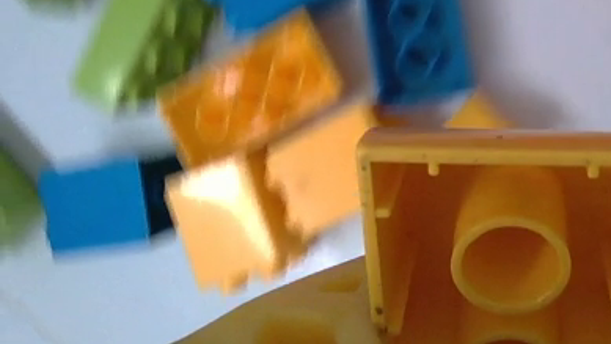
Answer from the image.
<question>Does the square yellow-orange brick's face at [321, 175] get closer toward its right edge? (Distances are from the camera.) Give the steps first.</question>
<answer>Normal (right, down, forward): [-0.39, 0.16, -0.90]
Result: yes</answer>
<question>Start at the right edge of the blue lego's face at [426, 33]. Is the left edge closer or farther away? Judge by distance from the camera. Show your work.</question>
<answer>Normal (right, down, forward): [-0.37, 0.18, -0.91]
Result: farther away</answer>
